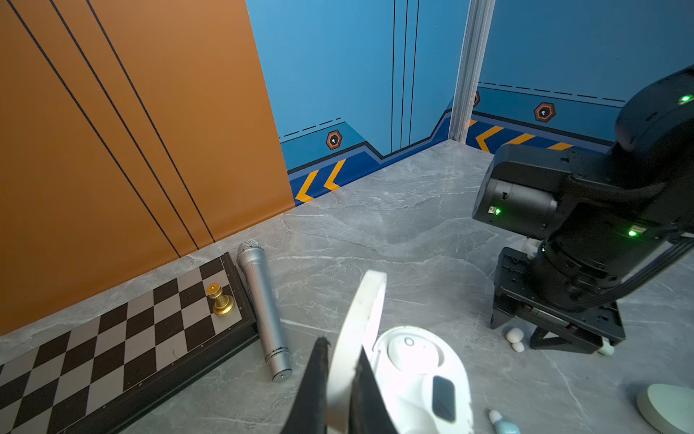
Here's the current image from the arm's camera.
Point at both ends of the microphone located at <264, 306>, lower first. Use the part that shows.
<283, 380> and <247, 240>
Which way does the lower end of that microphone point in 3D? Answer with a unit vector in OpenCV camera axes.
x=0.46, y=0.58, z=-0.68
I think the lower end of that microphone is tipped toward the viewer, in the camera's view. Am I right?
yes
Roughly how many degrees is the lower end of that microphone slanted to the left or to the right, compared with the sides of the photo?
14° to the right
